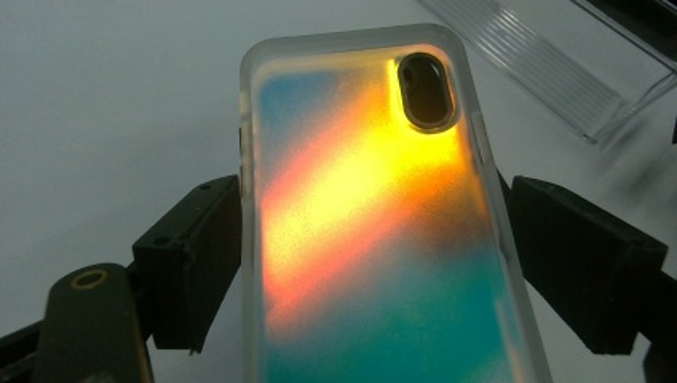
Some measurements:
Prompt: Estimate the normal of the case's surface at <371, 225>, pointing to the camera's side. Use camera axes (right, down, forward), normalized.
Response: [-0.04, -0.29, -0.96]

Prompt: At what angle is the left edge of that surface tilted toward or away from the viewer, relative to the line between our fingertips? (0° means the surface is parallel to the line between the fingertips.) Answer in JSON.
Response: {"direction": "away", "degrees": 3}

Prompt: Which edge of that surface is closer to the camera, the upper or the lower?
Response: the lower edge

